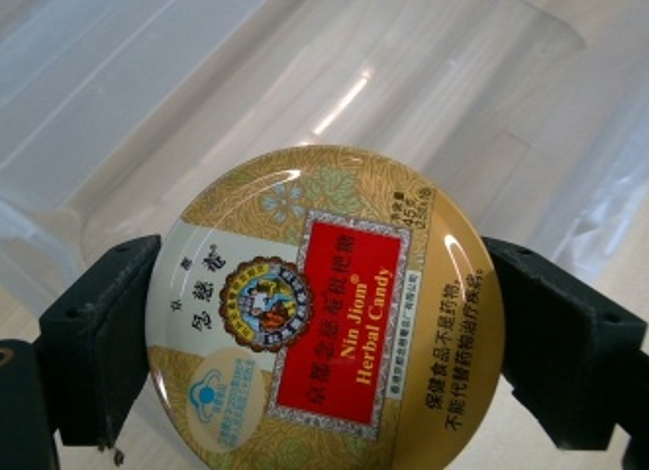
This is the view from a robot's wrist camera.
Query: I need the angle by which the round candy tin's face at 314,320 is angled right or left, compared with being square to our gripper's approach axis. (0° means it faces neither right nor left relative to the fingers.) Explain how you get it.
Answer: Normal (right, down, forward): (0.07, -0.09, -0.99)
Fingers: (-0.10, -0.30, 0.95)
Result: 2° left
